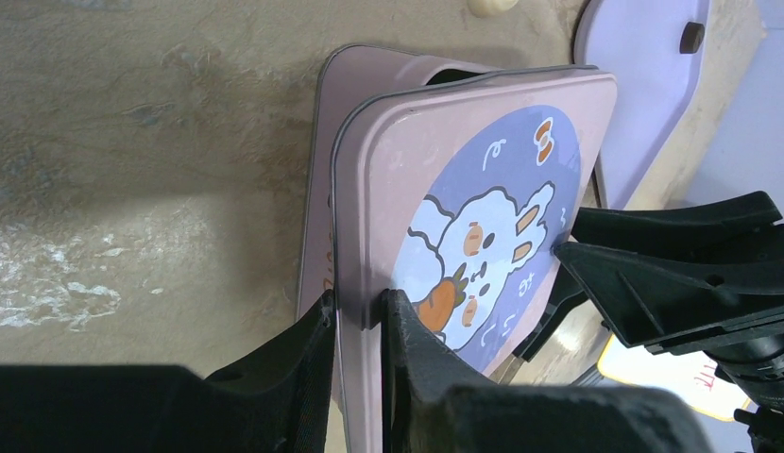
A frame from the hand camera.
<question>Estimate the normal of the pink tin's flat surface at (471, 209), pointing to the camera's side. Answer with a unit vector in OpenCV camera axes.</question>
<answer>(0.67, 0.39, -0.63)</answer>
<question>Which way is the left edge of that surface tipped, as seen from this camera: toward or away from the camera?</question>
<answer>toward the camera</answer>
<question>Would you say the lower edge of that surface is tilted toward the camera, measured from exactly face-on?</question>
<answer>no</answer>
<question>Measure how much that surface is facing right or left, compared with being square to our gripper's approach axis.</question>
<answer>43° right</answer>
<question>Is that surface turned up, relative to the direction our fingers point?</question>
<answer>yes</answer>
